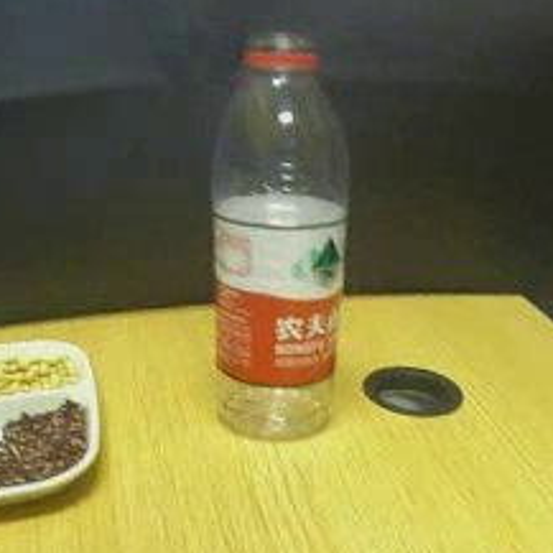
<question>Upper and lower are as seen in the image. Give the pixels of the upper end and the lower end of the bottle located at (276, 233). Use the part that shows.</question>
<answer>(282, 33) and (264, 437)</answer>
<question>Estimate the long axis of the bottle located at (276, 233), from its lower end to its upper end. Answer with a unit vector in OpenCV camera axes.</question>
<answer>x=0.06, y=-0.98, z=-0.17</answer>
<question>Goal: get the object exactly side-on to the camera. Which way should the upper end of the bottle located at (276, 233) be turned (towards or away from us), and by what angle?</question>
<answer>turn it away from us by 7 degrees</answer>
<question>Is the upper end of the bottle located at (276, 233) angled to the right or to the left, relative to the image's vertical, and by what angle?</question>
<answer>to the right by 3 degrees</answer>
